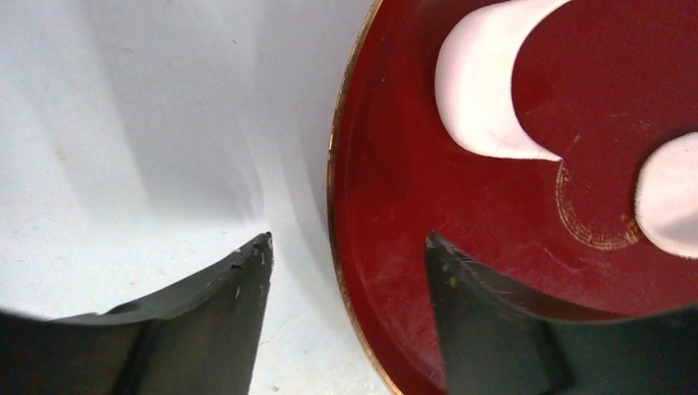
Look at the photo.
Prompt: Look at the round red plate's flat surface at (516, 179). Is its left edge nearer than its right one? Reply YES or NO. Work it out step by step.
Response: Normal (right, down, forward): (0.15, 0.16, -0.98)
Result: YES

